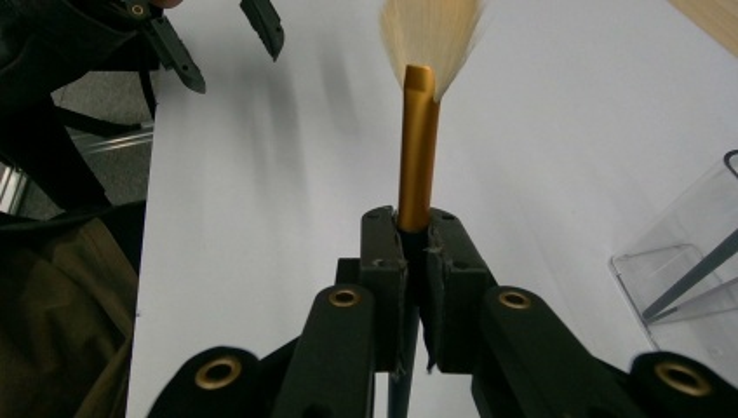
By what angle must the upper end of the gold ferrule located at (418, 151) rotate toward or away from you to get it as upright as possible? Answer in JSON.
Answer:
{"turn": "toward", "degrees": 32}
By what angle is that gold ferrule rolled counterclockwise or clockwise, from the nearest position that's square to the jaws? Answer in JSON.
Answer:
{"direction": "none", "degrees": 0}
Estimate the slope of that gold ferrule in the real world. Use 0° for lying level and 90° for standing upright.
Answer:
58 deg
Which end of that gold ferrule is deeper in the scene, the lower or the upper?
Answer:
lower
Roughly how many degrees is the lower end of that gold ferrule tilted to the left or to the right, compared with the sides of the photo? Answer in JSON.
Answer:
{"direction": "left", "degrees": 4}
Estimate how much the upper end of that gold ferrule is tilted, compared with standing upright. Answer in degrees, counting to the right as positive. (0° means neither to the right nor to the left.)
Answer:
1
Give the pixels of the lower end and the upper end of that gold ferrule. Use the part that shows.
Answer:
(413, 231) and (424, 67)
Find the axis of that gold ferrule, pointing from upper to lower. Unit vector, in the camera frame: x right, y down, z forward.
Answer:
[-0.01, 0.90, 0.43]
